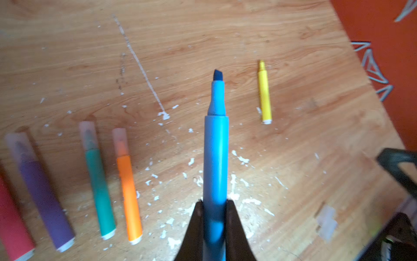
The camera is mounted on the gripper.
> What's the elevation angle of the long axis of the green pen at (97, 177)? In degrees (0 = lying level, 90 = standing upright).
0 degrees
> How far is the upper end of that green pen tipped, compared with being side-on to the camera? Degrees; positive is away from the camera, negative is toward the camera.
3
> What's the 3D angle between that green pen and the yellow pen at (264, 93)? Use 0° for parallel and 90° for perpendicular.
18 degrees
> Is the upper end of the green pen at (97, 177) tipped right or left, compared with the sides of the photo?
left
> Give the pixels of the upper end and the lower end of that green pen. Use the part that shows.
(85, 121) and (110, 237)
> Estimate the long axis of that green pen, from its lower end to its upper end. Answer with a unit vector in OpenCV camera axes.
x=-0.32, y=-0.94, z=0.10
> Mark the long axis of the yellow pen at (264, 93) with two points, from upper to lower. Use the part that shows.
(261, 60) and (267, 124)
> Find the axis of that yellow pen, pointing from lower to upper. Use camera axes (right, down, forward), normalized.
x=-0.02, y=-0.98, z=0.19
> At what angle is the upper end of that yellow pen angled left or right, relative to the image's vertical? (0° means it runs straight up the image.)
left by 6 degrees
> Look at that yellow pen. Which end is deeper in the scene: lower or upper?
the upper end
